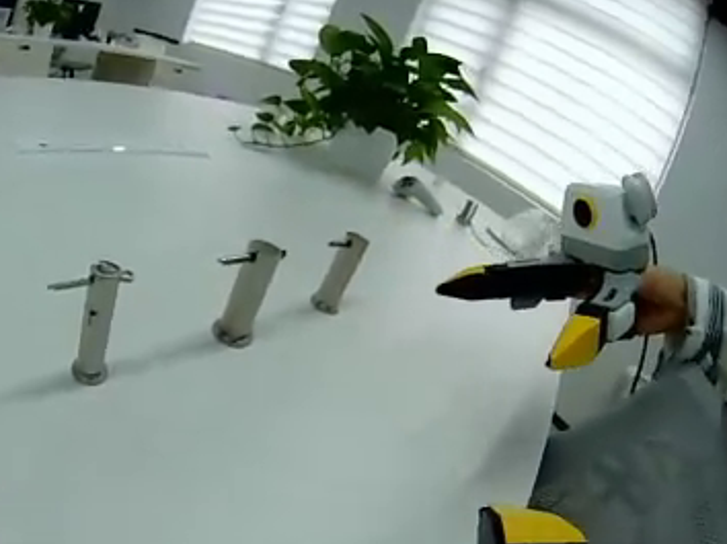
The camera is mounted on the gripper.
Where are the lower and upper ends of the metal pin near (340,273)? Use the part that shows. (321,311) and (358,234)
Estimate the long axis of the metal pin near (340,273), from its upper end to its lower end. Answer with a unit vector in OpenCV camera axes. [-0.45, 0.86, 0.24]
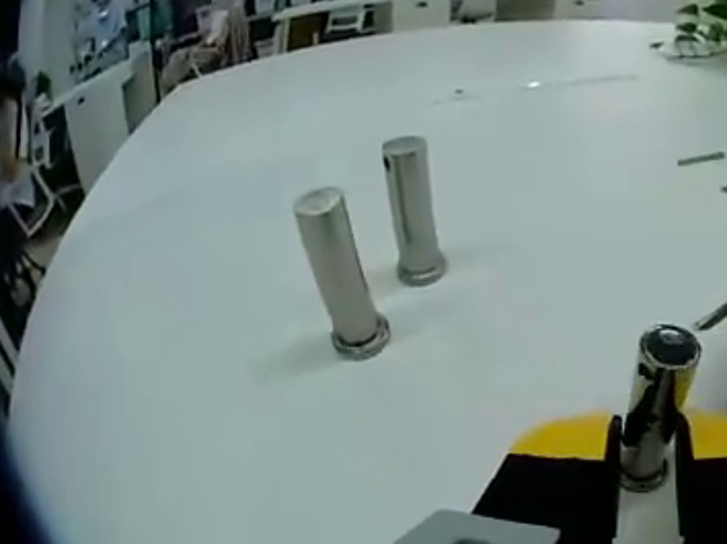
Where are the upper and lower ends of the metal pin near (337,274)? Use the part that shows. (313,190) and (369,356)
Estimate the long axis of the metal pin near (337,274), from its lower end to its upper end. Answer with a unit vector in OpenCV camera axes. [-0.24, -0.77, -0.59]
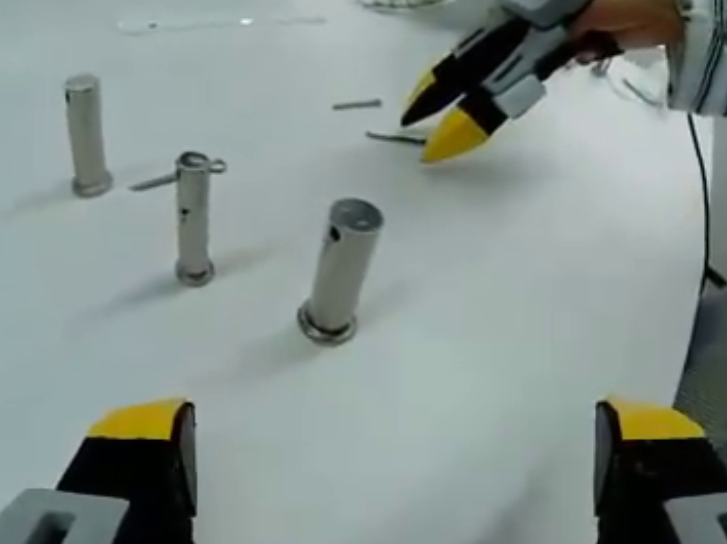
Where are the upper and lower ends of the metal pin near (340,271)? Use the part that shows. (362,200) and (319,343)
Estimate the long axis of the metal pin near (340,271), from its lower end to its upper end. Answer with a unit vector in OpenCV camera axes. [0.24, -0.67, -0.70]
